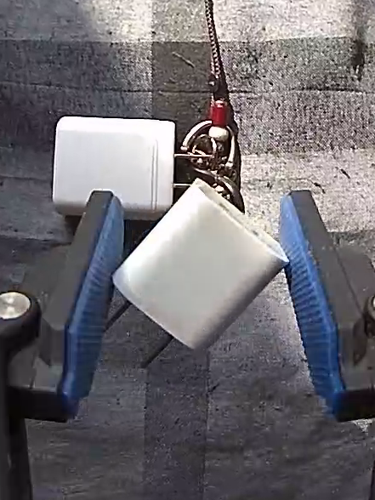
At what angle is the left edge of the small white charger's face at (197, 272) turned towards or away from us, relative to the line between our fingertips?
away by 1°
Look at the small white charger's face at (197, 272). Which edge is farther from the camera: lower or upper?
lower
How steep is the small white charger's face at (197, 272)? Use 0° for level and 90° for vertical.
6°
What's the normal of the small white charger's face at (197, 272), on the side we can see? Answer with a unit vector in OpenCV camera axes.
(-0.05, 0.15, -0.99)
